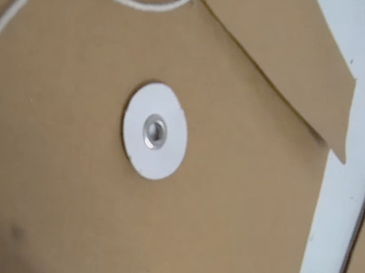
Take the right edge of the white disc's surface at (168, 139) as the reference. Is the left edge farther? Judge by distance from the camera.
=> no
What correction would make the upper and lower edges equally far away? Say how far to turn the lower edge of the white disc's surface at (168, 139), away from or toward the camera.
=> turn it 3 deg toward the camera
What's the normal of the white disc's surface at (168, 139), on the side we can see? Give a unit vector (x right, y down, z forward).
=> (0.83, 0.03, -0.56)
